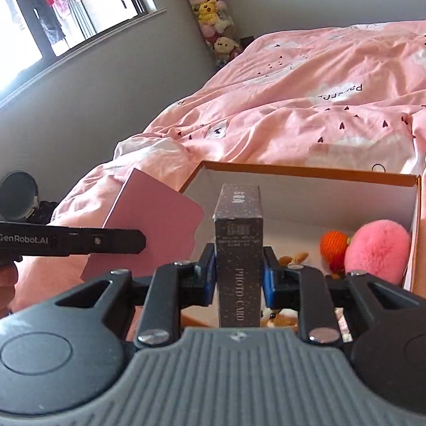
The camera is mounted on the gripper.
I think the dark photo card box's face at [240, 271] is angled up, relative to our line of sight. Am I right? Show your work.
Normal (right, down, forward): (-0.08, 0.27, -0.96)
Result: No
